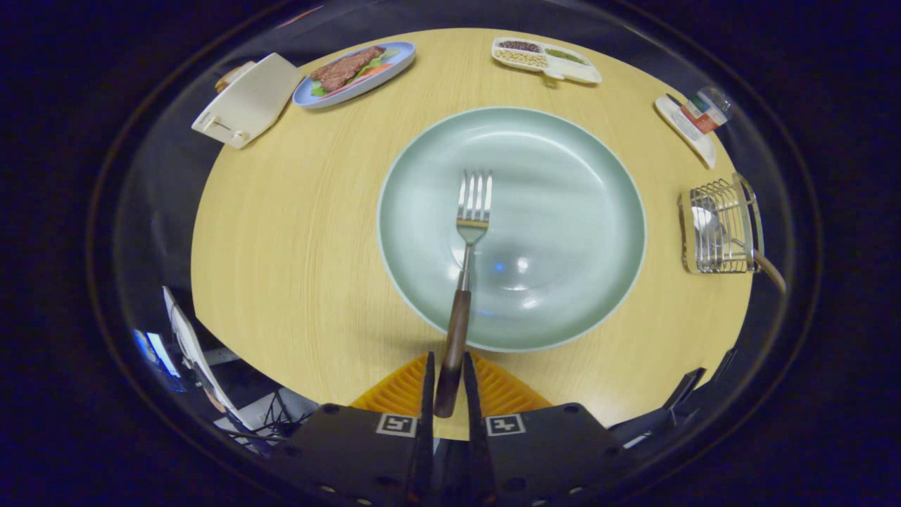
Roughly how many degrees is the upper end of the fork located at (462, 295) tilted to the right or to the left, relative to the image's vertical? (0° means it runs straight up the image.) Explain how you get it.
Ends: upper (479, 170); lower (442, 417)
Result: To the right by 8 degrees.

